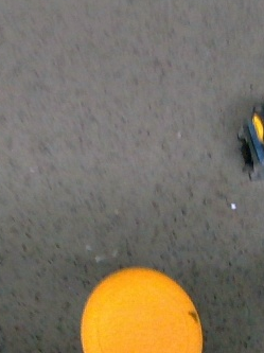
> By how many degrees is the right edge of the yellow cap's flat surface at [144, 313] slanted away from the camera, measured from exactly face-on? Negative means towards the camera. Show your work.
Normal (right, down, forward): x=0.10, y=-0.44, z=-0.89
Result: 8
